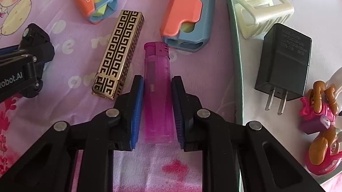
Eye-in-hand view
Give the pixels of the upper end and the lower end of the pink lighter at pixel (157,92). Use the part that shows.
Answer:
(156,41) and (158,143)
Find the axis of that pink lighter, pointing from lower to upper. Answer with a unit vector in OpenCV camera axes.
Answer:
(-0.05, -0.96, 0.28)
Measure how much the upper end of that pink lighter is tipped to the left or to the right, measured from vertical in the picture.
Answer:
1° left
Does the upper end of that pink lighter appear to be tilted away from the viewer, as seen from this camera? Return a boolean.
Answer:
true
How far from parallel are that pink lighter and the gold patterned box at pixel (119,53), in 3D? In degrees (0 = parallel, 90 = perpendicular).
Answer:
17°
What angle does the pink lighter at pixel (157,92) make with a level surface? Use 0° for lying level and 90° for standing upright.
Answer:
5°
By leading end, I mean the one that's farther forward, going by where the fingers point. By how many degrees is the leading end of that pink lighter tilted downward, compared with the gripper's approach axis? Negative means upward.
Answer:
-39
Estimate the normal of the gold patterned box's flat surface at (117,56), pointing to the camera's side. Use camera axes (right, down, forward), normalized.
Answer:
(-0.01, -0.16, -0.99)
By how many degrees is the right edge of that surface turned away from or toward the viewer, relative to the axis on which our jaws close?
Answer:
5° toward
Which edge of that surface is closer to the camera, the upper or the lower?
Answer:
lower
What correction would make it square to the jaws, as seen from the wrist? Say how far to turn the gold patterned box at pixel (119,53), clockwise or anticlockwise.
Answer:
turn it 18° anticlockwise
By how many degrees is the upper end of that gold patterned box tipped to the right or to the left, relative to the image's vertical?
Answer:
19° right
